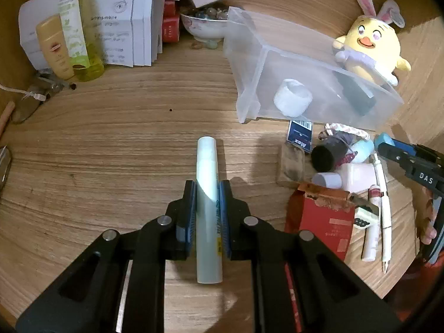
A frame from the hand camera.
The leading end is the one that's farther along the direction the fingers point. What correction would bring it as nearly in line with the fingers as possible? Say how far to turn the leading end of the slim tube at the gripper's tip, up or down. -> turn it down by 38 deg
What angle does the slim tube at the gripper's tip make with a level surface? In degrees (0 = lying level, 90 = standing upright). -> 0 deg
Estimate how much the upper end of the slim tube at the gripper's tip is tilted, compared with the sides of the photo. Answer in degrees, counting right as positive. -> -1
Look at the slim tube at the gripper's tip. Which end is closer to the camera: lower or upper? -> the lower end
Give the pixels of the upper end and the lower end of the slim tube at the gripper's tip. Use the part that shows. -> (x=206, y=136) and (x=209, y=284)
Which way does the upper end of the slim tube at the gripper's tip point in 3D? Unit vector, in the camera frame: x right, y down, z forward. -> [-0.06, -0.88, 0.47]
